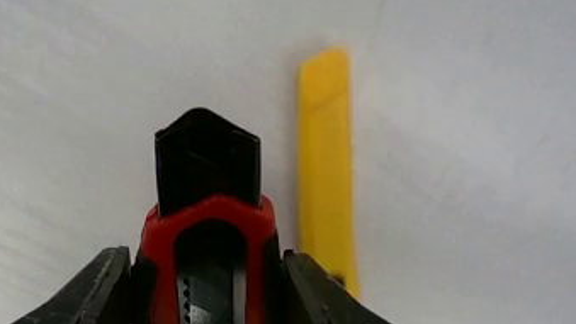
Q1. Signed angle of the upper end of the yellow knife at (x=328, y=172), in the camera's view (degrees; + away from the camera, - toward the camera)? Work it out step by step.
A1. Ends: upper (x=323, y=47); lower (x=333, y=297)
Axis, lower to upper (right, down, forward): x=-0.06, y=-0.95, z=-0.31
Result: -20

